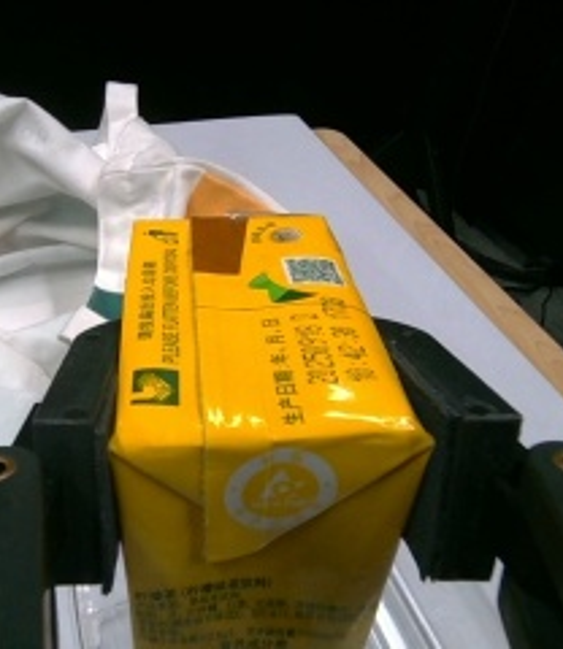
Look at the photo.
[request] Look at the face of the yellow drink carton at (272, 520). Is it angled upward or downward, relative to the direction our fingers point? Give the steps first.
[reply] Normal (right, down, forward): [0.18, 0.52, -0.84]
Fingers: [-0.14, -0.31, 0.94]
Result: down
